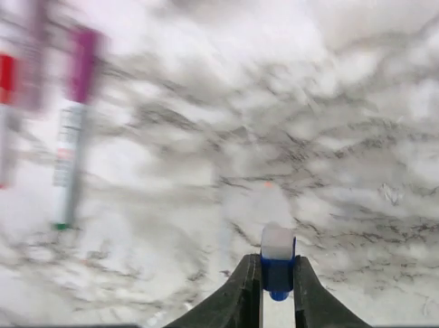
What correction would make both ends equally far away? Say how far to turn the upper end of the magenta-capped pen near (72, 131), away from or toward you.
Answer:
turn it 30° away from me
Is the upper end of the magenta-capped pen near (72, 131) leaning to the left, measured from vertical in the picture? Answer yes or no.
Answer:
no
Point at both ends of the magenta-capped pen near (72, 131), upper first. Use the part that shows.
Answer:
(87, 28) and (58, 229)
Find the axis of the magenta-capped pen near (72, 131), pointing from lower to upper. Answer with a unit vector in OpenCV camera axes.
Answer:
x=0.34, y=-0.83, z=-0.45
